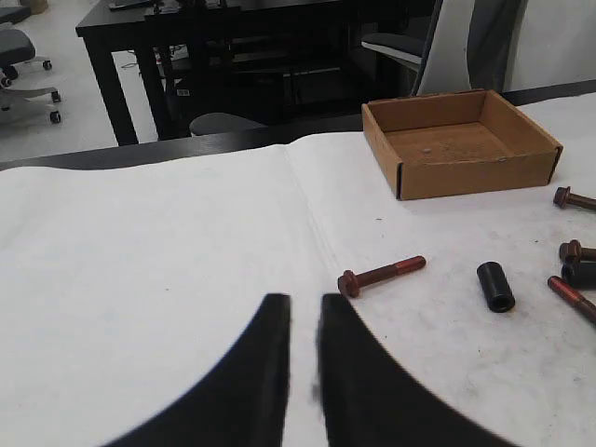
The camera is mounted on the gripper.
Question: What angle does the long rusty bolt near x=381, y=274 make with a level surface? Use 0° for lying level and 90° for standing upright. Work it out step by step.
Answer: Ends: right x=425, y=259; left x=338, y=288
Axis, left to right (right, down, forward): (0.89, -0.22, 0.41)
Up: (-0.05, -0.81, -0.58)
Result: 6 degrees

